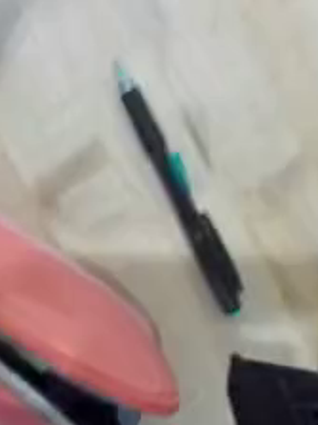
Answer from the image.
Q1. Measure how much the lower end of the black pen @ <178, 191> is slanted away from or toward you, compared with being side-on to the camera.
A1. 1° away.

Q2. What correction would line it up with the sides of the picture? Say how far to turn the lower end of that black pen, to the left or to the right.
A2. Turn it 27° left.

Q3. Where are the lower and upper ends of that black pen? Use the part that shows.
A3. <239, 311> and <115, 66>

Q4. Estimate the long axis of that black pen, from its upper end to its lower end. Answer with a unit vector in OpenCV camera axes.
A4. x=0.46, y=0.89, z=0.04

